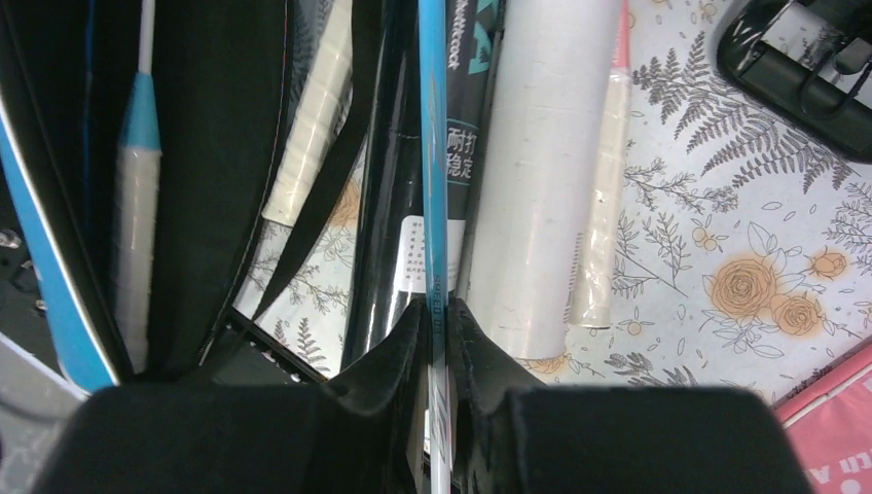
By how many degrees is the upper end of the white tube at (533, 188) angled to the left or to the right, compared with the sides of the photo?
Right by 7 degrees
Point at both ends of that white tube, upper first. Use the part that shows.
(555, 0) and (512, 357)
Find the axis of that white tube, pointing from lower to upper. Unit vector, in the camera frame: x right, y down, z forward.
[0.09, -0.99, -0.12]
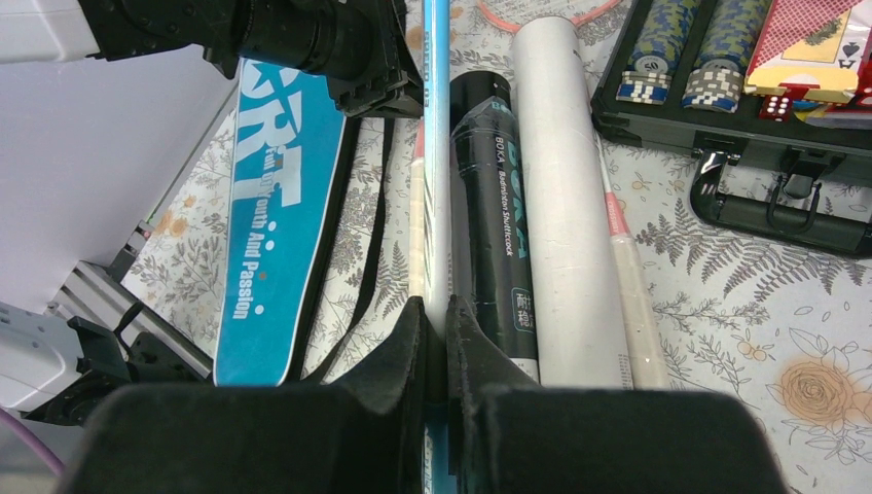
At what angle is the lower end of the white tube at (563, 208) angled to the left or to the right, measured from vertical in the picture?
Right by 6 degrees
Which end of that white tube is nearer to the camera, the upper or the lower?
Lower
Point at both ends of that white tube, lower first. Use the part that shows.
(583, 390) and (541, 18)
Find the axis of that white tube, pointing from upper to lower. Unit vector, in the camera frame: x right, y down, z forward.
[0.00, 0.93, -0.36]
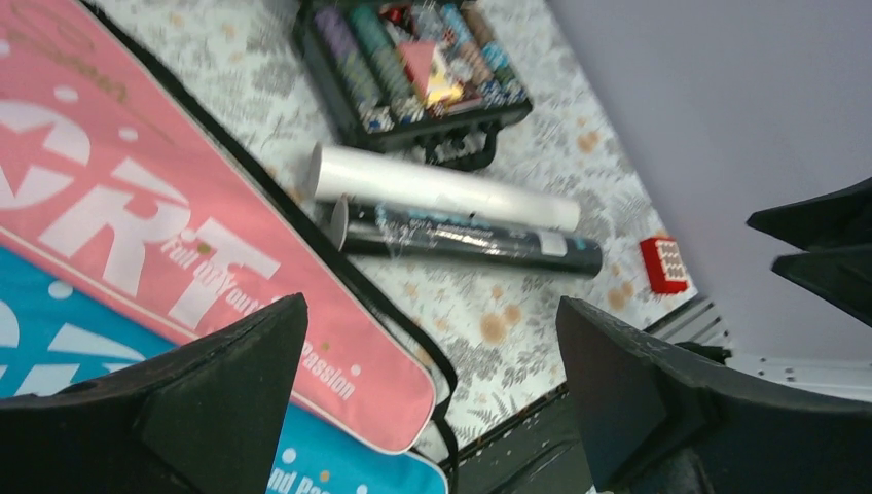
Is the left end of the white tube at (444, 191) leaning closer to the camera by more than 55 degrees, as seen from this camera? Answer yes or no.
No
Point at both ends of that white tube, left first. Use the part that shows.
(307, 164) and (579, 219)
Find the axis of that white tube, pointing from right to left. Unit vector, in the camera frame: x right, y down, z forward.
[-0.88, -0.12, -0.47]
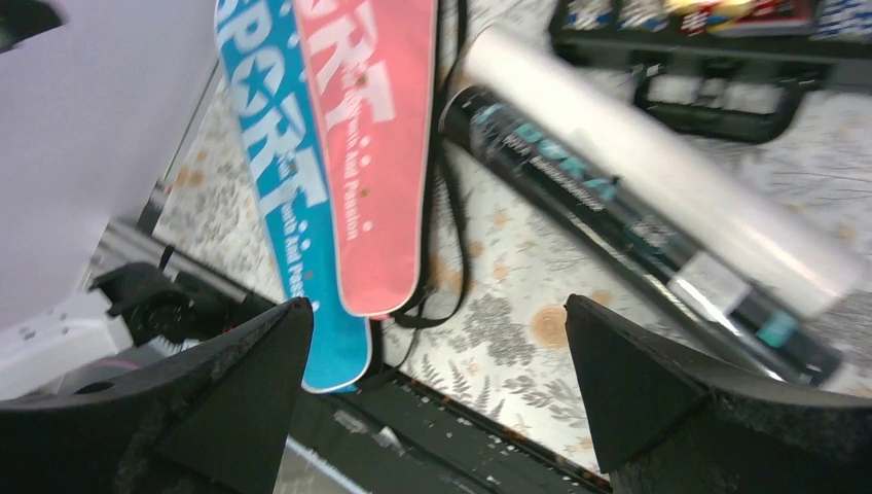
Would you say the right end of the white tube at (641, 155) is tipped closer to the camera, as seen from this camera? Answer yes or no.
Yes
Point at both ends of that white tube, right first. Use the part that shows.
(843, 296) and (474, 39)
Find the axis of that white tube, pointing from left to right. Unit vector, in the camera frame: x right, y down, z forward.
[0.65, 0.65, -0.39]
